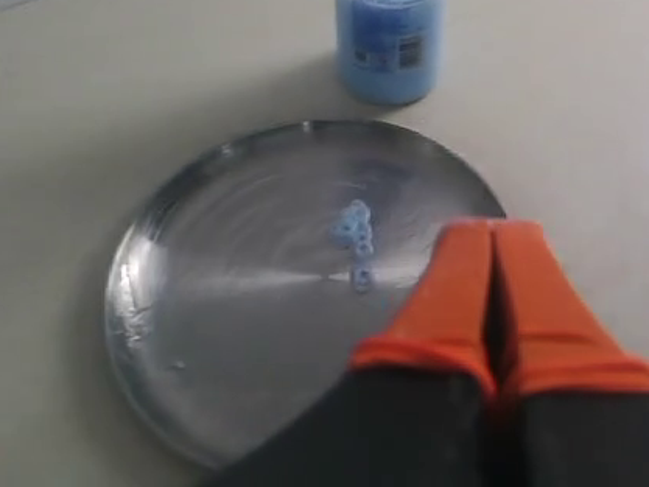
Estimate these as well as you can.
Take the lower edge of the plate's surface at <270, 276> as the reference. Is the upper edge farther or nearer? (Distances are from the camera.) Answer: Farther
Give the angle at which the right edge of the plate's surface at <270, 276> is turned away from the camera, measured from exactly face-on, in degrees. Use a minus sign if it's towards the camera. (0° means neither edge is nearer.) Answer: -5
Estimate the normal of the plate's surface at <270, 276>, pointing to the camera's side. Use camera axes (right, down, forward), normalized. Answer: [-0.02, -0.57, -0.82]
